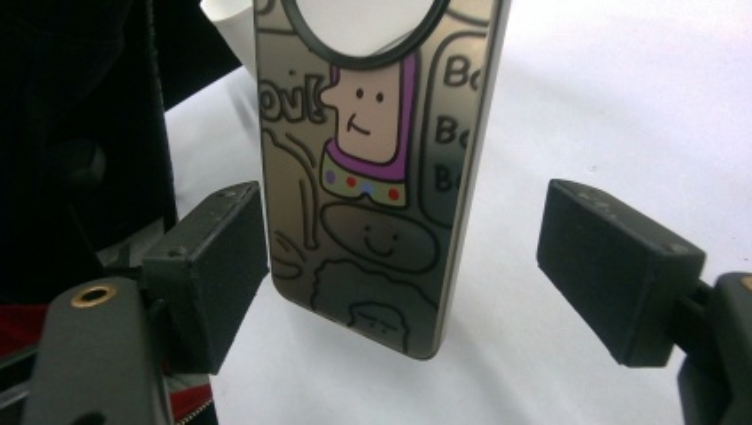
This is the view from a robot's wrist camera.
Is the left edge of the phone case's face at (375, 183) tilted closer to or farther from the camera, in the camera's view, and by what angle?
27° farther from the camera
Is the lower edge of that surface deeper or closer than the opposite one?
deeper
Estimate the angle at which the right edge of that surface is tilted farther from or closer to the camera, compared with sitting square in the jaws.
27° closer to the camera
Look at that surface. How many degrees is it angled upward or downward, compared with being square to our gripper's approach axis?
4° downward
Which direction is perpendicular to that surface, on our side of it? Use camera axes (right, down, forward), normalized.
[-0.44, 0.32, -0.84]
